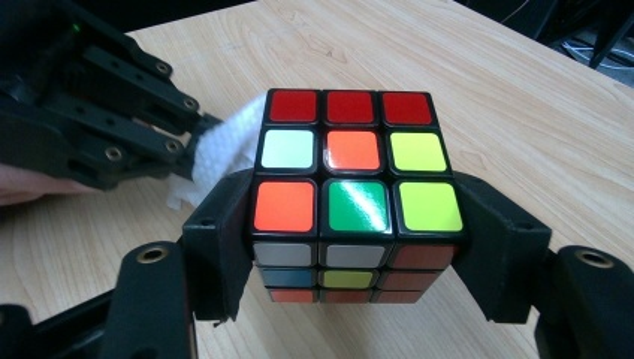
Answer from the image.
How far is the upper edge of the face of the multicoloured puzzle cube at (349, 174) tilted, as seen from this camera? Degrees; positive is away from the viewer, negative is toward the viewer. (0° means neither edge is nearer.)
32

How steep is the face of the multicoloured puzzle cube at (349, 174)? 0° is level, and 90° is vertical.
7 deg

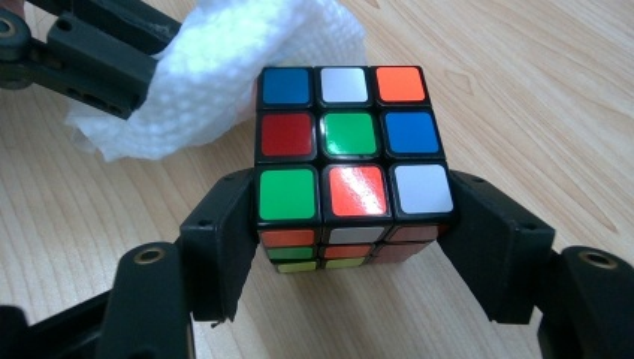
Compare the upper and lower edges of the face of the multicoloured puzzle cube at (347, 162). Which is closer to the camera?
lower

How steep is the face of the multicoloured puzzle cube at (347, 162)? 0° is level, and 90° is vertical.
6 deg

